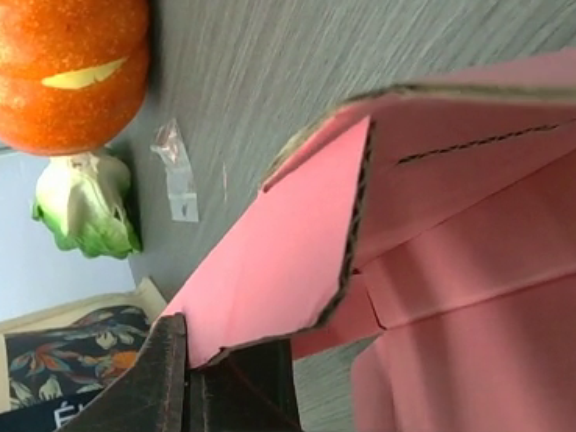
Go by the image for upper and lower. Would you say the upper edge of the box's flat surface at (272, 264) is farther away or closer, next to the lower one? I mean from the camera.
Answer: Farther away.
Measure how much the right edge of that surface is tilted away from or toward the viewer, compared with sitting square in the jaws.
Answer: 69° toward the viewer.
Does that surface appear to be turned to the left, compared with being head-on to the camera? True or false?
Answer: True.
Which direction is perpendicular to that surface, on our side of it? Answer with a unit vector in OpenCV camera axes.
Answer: x=-0.89, y=-0.32, z=-0.33
